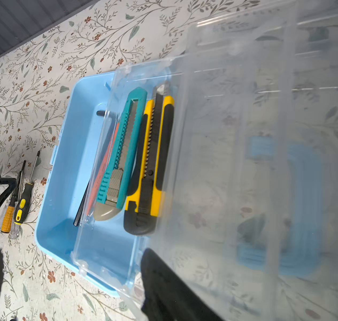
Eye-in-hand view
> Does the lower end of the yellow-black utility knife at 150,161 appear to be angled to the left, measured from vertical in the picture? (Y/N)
Y
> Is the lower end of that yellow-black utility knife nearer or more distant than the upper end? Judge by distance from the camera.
nearer
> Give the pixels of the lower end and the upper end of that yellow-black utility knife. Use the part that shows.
136,235 and 163,83
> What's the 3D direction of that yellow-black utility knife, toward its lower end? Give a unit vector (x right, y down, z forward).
(-0.14, 0.94, -0.30)
